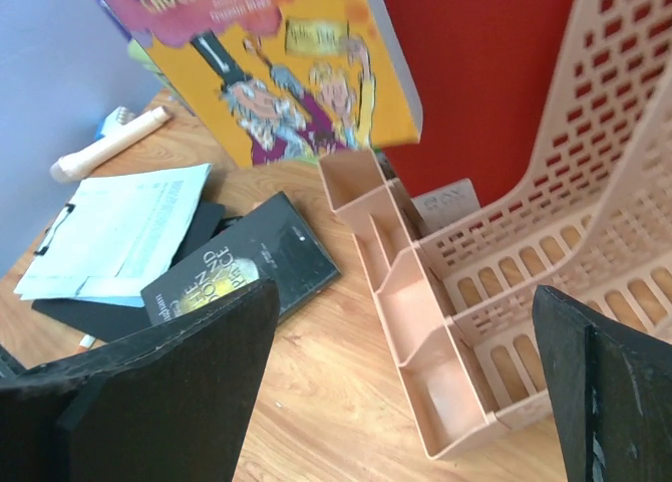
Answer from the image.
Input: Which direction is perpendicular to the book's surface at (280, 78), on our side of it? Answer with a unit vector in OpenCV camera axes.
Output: (-0.22, 0.78, -0.59)
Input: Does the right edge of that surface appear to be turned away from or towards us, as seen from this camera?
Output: Towards.
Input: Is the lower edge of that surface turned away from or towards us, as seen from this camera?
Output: Away.
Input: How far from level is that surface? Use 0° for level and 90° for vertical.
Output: 76 degrees.
